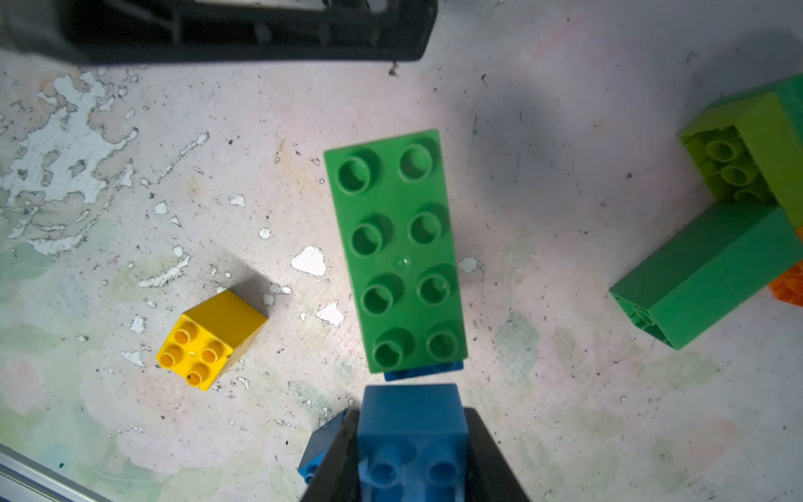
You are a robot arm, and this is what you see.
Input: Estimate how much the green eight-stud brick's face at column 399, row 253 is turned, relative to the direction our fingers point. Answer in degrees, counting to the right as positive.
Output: 2
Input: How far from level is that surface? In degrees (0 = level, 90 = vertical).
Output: 2 degrees
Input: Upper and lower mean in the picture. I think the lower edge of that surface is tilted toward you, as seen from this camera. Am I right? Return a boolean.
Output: False
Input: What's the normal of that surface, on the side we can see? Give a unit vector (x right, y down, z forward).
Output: [0.02, 0.17, -0.98]
